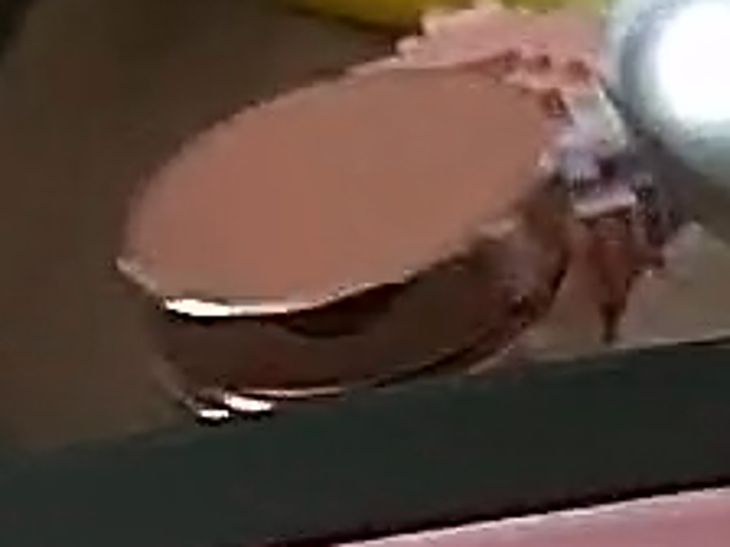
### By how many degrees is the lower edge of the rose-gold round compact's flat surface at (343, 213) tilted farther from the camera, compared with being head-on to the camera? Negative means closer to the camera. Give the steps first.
Normal (right, down, forward): (-0.19, -0.83, -0.52)
Result: -60

